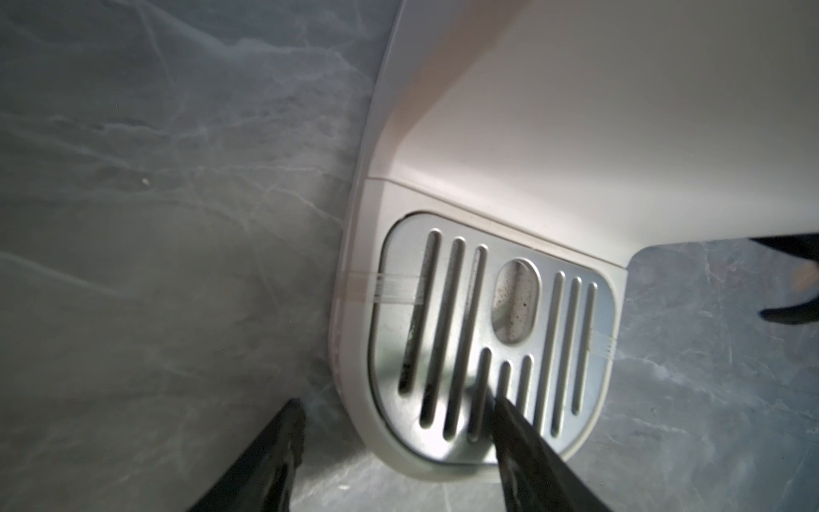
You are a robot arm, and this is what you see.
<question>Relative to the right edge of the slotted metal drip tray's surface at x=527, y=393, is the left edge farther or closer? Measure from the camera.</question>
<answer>Closer</answer>
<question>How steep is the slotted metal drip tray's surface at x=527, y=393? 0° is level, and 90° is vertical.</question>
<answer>1 deg</answer>
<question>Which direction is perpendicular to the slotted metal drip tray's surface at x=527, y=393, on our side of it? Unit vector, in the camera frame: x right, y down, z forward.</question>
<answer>x=0.37, y=-0.01, z=-0.93</answer>
